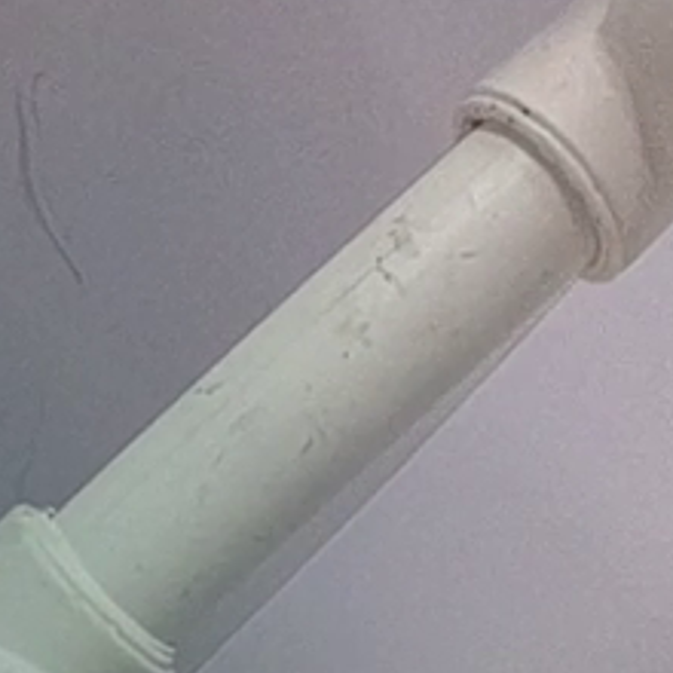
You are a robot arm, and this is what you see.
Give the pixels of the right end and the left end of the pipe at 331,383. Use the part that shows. 550,174 and 111,592
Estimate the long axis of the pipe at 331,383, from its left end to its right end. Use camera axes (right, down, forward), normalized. (0.70, -0.67, 0.25)
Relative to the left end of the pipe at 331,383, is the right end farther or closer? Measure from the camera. Farther.
